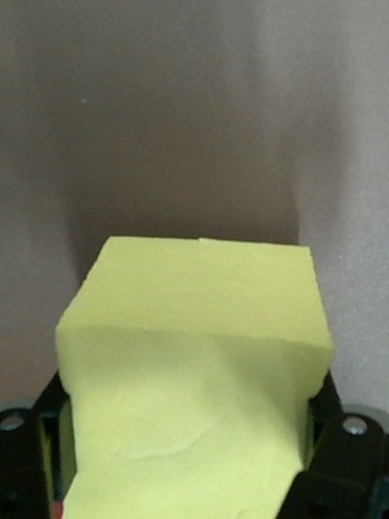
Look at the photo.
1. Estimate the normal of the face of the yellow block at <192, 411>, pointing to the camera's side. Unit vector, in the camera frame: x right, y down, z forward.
[-0.06, 0.34, -0.94]
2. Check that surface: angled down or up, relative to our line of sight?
Down.
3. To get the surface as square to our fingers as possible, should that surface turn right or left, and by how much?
Turn it 1 deg left.
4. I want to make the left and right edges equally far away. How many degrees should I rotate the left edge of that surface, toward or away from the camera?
Turn it 4 deg toward the camera.
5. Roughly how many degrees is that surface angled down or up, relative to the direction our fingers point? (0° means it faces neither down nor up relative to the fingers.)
7 deg down.
